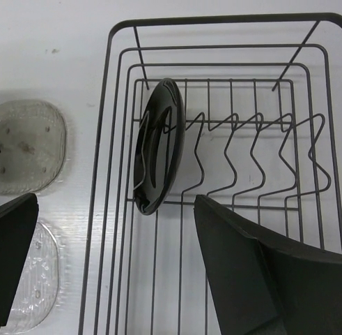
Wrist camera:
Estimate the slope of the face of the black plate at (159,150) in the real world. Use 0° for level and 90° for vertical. 68 degrees
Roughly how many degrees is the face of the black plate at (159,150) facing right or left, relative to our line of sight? left by 70 degrees
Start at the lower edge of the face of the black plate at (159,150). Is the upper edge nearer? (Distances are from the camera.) no
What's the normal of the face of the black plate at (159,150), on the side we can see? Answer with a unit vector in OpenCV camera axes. [-0.92, -0.12, -0.38]
